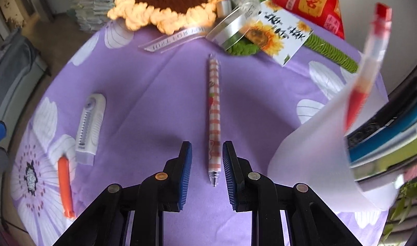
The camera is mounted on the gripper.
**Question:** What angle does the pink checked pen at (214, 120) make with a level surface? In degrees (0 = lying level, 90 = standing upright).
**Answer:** 0°.

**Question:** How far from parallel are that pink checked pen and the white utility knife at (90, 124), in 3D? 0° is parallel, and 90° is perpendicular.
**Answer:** 2°.

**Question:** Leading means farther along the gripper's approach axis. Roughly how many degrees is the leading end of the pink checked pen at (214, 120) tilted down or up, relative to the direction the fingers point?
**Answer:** 47° up.

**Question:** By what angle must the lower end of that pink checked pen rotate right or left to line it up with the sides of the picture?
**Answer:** 0°.

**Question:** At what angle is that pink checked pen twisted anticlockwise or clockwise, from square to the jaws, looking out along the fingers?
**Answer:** 1° clockwise.

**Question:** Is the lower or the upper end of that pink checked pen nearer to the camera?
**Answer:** Lower.

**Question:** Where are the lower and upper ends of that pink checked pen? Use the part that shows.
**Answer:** (214, 186) and (213, 54)

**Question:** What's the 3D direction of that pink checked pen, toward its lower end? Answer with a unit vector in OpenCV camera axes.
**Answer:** (-0.01, 0.93, -0.37)

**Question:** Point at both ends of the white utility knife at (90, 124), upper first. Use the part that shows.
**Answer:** (99, 93) and (84, 156)

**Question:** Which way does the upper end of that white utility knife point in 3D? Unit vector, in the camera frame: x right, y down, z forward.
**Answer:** (-0.02, -0.93, 0.37)

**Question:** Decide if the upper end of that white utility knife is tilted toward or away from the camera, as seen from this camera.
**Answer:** Away.

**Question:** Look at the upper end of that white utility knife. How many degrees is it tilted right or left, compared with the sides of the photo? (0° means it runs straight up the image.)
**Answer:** 13° right.

